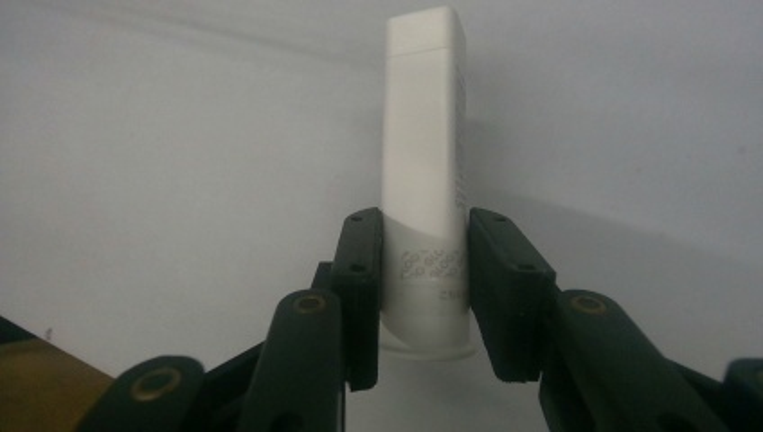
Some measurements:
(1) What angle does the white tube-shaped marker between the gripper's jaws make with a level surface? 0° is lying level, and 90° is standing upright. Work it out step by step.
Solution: Ends: upper (424, 9); lower (423, 359)
Axis, lower to upper (right, down, forward): (0.01, -1.00, 0.02)
Up: (-0.20, -0.10, -0.97)
Result: 4 degrees
